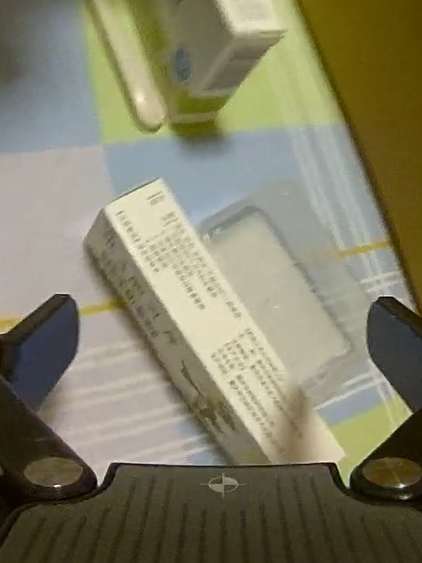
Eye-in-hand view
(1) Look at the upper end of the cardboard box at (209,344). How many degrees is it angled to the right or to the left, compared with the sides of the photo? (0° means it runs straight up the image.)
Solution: left by 34°
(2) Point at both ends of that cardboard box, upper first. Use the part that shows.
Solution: (115,200) and (306,482)
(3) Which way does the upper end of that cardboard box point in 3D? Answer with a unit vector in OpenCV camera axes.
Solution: x=-0.55, y=-0.83, z=0.04
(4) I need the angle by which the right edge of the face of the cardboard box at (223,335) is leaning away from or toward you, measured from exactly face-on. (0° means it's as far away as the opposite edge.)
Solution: away by 22°
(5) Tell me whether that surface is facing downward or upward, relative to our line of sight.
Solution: up
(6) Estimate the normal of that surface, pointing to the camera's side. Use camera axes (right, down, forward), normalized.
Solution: x=0.35, y=-0.26, z=-0.90
